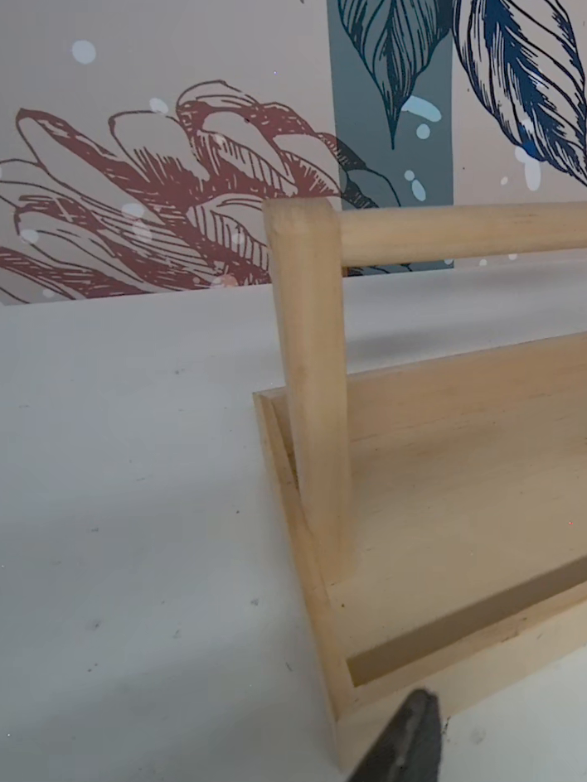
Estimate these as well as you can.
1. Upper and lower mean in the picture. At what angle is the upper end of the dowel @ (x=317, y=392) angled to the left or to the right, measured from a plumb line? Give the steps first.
Ends: upper (x=301, y=197); lower (x=333, y=582)
Axis, lower to upper (right, down, forward): [-0.08, -0.77, -0.64]
Up: [-0.10, -0.78, -0.62]
Result: to the right by 1°
